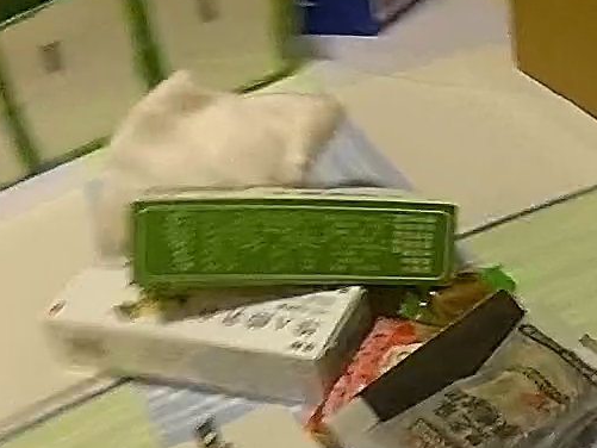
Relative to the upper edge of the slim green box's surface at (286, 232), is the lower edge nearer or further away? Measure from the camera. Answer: further away
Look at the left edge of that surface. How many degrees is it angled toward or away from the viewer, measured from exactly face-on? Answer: toward by 4 degrees
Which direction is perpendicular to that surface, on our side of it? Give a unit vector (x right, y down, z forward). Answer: (0.08, 0.16, -0.98)
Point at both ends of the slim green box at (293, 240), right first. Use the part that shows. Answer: (456, 240) and (131, 247)
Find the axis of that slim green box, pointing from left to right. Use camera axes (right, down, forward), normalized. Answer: (1.00, 0.00, 0.08)
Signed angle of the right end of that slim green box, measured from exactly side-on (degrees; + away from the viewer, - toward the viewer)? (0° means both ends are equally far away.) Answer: 4
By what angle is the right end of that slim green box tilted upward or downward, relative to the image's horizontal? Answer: up by 1 degree
